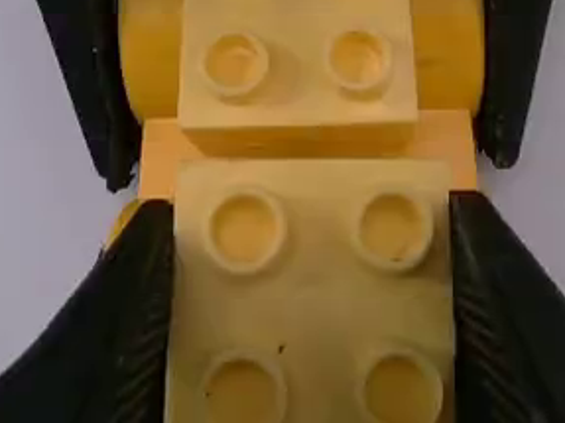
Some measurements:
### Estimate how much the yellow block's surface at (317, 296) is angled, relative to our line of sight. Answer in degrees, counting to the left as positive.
0

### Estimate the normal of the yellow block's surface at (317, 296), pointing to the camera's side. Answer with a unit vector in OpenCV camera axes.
(-0.05, -0.02, -1.00)

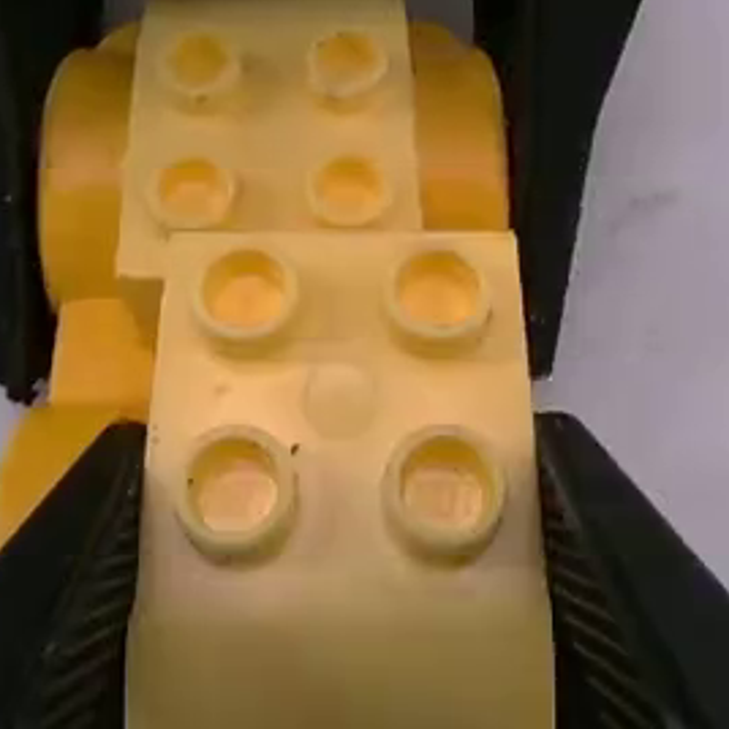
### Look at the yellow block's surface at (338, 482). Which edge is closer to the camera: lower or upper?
Lower

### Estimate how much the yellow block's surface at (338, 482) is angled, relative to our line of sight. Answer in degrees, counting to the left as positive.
0

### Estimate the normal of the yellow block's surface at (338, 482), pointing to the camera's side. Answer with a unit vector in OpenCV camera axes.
(0.03, -0.37, -0.93)

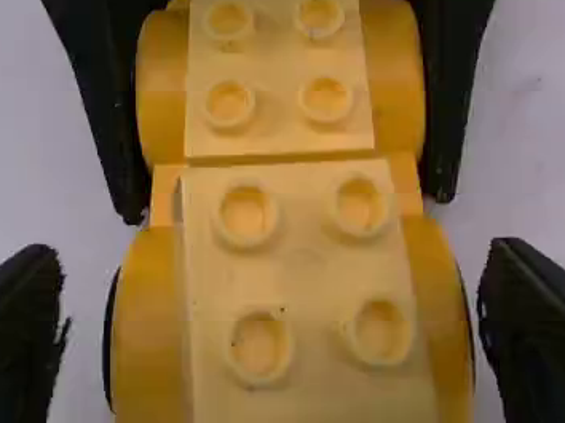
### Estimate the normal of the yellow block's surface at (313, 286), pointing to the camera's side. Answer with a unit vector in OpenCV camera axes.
(-0.01, -0.22, -0.98)

